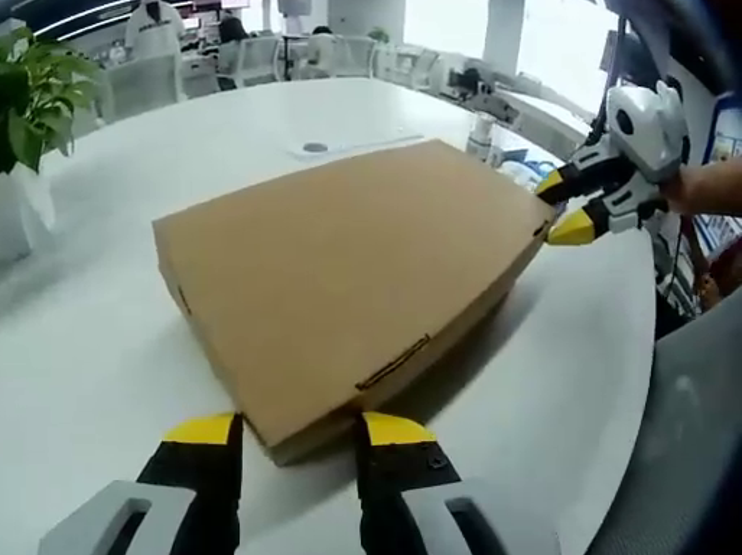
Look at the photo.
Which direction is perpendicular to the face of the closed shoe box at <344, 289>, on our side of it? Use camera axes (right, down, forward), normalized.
x=0.18, y=-0.67, z=-0.72
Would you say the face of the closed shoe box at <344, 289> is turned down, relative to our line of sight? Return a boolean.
False
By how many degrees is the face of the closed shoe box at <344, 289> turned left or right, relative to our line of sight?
Right by 9 degrees
